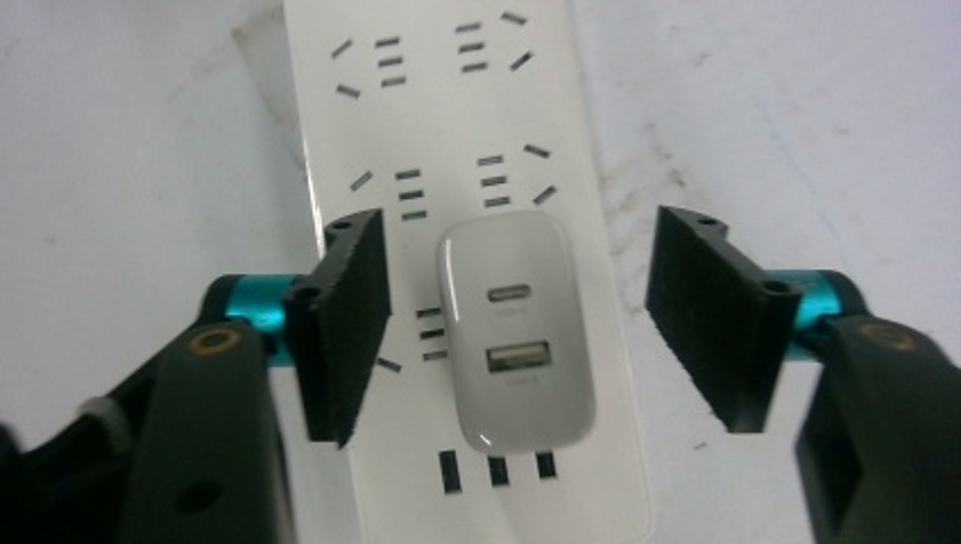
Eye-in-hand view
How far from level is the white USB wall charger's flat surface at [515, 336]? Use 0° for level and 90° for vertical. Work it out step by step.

Normal (right, down, forward): x=-0.07, y=-0.08, z=-0.99
Up: x=-0.03, y=-0.04, z=-1.00
Result: 3 deg

